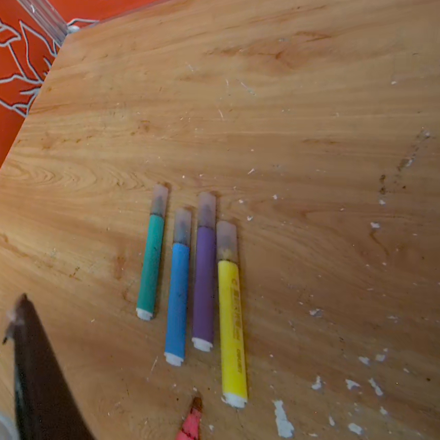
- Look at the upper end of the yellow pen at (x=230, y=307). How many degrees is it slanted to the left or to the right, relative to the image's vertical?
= Left by 4 degrees
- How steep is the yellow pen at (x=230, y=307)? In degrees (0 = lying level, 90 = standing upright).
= 0 degrees
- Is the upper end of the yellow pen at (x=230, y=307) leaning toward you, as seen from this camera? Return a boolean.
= False
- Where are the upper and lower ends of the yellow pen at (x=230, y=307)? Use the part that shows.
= (x=225, y=221) and (x=237, y=407)
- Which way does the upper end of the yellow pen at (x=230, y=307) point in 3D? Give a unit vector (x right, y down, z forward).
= (0.01, -0.90, 0.44)
